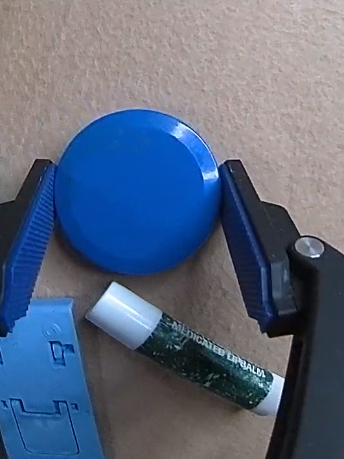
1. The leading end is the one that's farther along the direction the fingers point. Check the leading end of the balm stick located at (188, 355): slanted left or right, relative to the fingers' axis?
left
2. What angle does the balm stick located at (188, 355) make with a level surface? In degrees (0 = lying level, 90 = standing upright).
0 degrees
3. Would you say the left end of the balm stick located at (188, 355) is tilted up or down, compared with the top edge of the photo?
up
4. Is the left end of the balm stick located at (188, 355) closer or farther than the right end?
closer
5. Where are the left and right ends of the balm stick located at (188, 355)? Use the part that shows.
(97, 298) and (283, 402)
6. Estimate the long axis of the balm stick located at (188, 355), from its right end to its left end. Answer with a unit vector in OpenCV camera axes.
(-0.82, -0.57, -0.09)
